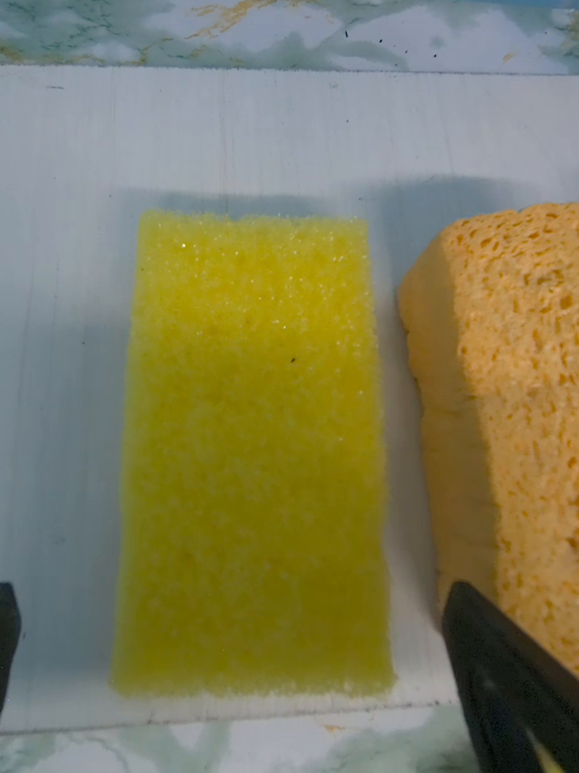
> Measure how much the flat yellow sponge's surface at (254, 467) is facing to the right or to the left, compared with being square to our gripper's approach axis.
3° to the right
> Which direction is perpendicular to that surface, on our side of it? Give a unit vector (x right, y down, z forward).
x=0.18, y=-0.18, z=-0.97
